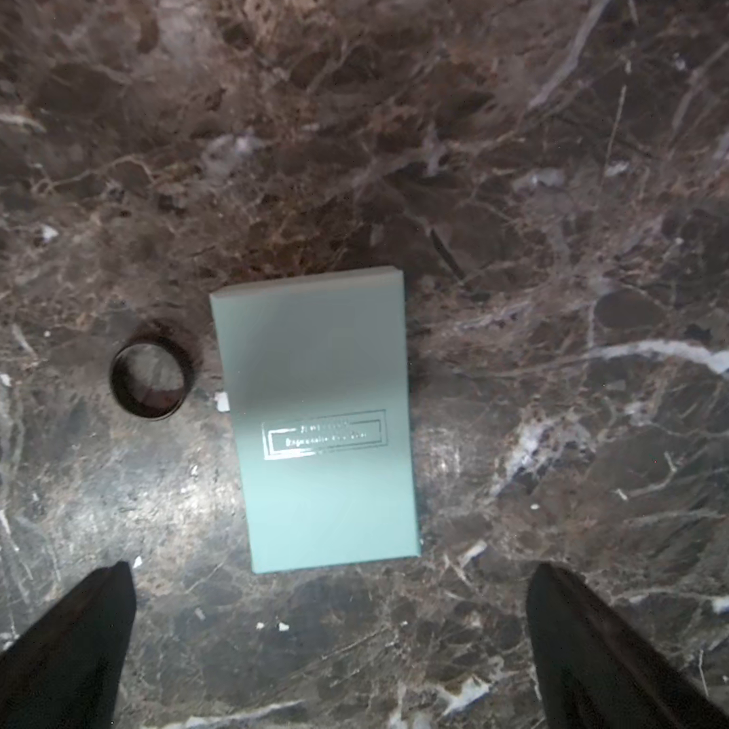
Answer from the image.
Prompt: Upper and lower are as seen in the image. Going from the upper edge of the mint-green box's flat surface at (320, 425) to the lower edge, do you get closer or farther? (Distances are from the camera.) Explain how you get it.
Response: Normal (right, down, forward): [0.12, 0.28, -0.95]
Result: Farther.

